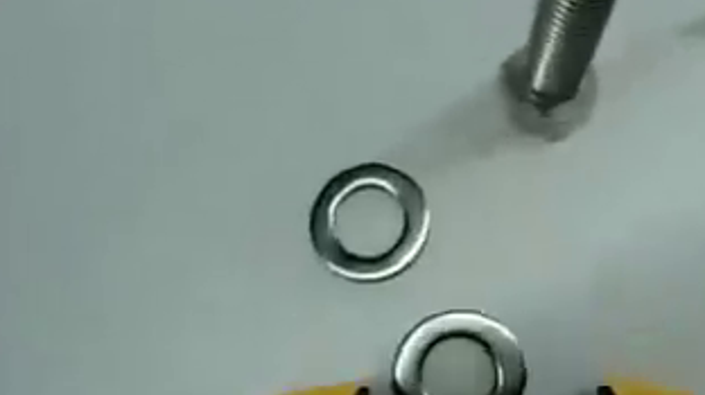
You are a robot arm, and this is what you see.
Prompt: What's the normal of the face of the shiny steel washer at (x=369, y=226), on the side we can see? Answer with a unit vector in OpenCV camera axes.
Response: (-0.20, -0.31, -0.93)

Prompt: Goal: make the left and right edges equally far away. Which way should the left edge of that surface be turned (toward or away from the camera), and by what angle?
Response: turn it 10° toward the camera

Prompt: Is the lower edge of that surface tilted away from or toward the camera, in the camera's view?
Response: toward

